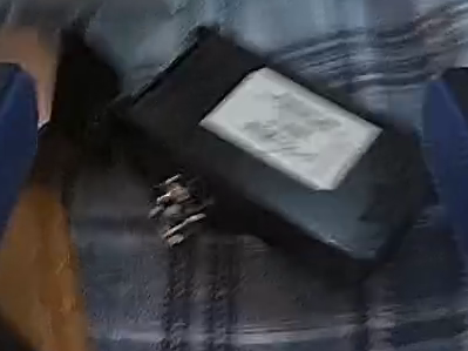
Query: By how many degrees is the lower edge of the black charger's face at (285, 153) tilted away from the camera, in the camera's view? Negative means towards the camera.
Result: -30
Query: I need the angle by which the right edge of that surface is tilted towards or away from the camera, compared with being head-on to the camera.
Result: 0 degrees.
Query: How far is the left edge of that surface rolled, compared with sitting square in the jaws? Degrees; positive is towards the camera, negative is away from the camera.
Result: -4
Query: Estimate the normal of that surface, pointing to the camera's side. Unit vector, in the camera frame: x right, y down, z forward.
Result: x=-0.05, y=-0.48, z=-0.88
